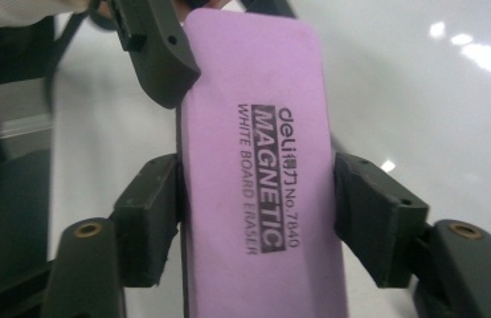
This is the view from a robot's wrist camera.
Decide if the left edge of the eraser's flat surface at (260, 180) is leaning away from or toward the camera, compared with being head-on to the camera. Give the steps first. Normal (right, down, forward): (0.25, -0.13, -0.96)
Result: toward
